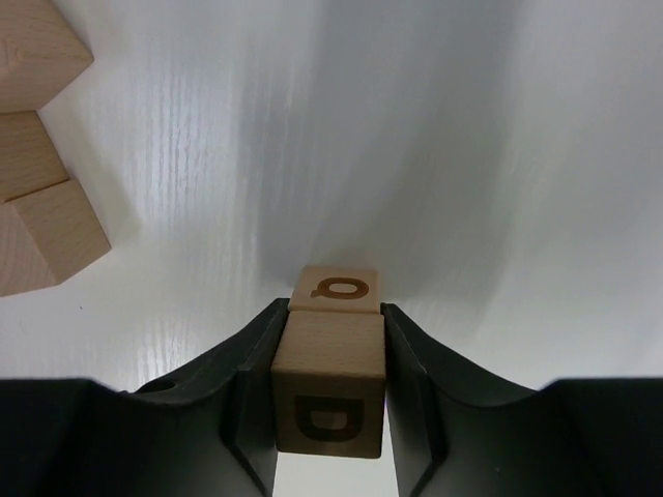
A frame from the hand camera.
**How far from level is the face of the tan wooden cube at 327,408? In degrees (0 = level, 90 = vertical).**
4°

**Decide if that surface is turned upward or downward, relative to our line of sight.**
Down

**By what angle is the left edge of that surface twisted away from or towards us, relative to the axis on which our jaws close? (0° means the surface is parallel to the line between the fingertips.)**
Away by 3°

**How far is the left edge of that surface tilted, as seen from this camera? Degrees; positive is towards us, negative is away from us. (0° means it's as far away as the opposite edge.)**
-5

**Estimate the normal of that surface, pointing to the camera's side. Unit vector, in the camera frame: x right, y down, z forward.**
(-0.06, 0.35, -0.93)

